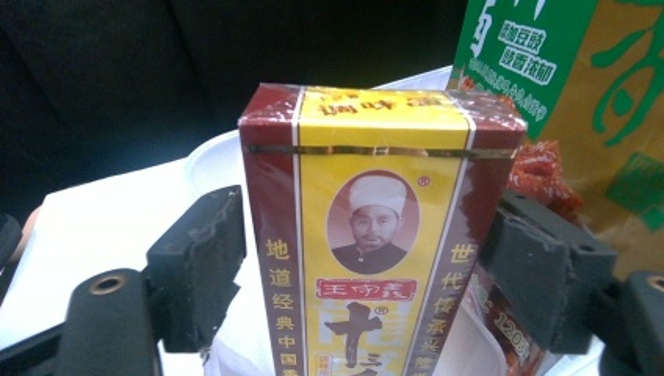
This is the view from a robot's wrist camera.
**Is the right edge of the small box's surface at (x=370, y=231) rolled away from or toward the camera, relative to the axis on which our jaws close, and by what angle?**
0 deg

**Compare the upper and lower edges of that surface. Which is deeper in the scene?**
Lower

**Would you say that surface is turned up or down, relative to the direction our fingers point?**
Down

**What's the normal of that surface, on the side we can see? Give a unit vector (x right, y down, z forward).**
x=0.01, y=0.55, z=-0.84

